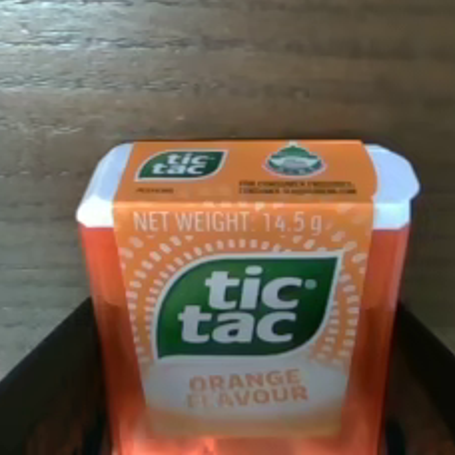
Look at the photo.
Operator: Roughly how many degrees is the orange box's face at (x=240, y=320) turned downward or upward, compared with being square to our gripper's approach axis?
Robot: 6 degrees upward
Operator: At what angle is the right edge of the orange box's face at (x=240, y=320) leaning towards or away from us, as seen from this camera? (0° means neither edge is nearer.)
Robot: 1 degree away from us
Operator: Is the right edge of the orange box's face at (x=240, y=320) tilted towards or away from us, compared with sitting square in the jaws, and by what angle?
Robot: 4 degrees away from us
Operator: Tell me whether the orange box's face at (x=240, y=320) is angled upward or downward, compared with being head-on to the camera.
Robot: downward
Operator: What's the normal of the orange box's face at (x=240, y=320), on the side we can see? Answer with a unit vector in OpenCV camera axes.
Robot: (-0.01, 0.53, -0.85)
